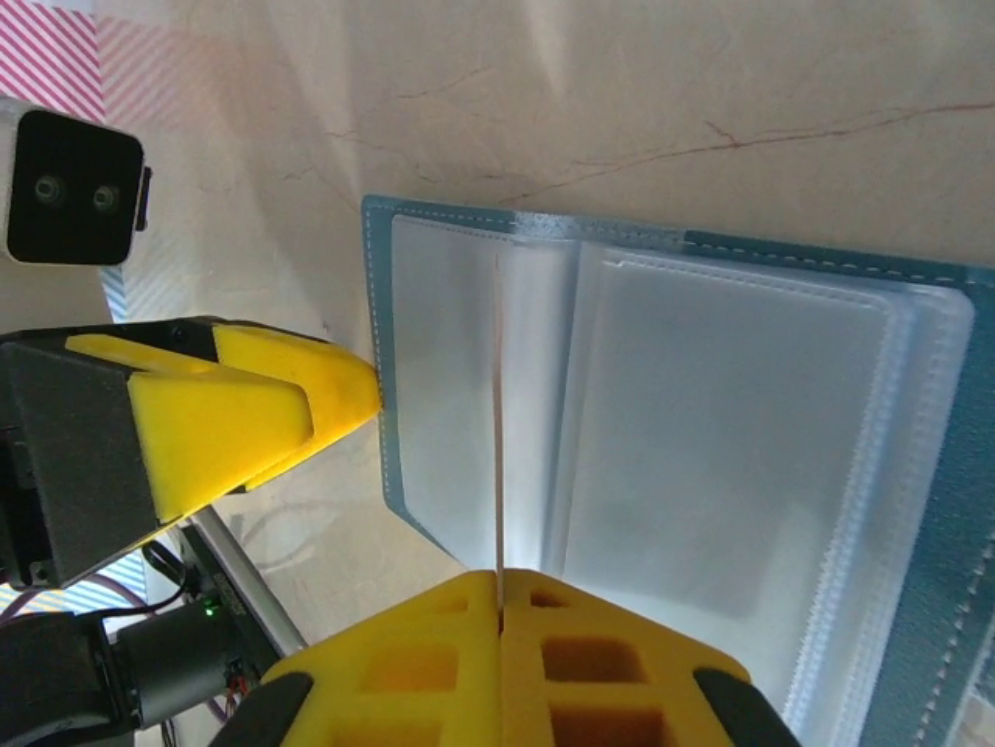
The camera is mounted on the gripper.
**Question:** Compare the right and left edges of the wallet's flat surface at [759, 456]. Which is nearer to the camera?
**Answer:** right

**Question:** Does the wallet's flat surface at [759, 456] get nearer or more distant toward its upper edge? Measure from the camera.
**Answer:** nearer

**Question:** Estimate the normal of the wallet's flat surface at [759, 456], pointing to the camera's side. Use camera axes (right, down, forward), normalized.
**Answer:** [-0.73, 0.16, -0.67]

